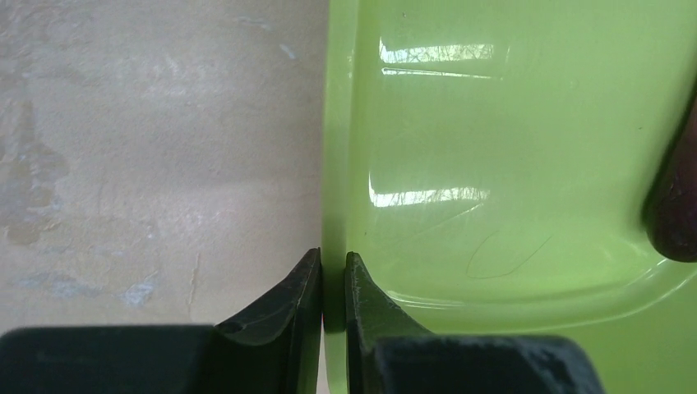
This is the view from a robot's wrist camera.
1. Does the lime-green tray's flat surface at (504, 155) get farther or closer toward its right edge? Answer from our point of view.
farther
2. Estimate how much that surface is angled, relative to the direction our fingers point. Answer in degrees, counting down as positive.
-27
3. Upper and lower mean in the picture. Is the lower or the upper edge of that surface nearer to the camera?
upper
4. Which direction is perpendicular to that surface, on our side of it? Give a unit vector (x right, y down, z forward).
(0.14, 0.36, -0.92)
